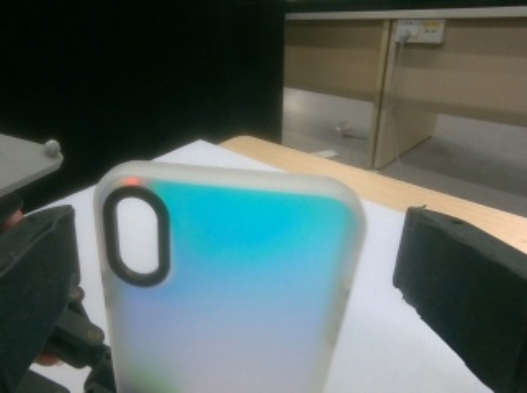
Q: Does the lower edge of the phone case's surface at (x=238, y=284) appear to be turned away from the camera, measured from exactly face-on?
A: yes
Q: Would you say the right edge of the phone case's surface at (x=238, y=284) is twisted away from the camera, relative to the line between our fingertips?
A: no
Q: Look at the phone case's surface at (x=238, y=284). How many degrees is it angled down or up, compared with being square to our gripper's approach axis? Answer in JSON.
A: {"direction": "down", "degrees": 7}
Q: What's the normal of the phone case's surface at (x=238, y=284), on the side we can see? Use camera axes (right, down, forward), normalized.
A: (-0.02, 0.42, -0.91)
